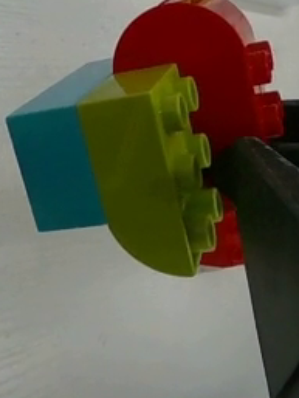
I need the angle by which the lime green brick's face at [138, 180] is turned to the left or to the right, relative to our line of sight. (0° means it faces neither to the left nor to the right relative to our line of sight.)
14° to the left
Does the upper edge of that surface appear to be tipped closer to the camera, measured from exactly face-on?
yes
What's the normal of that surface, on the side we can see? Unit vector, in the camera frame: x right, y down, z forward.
x=-0.21, y=0.41, z=-0.89
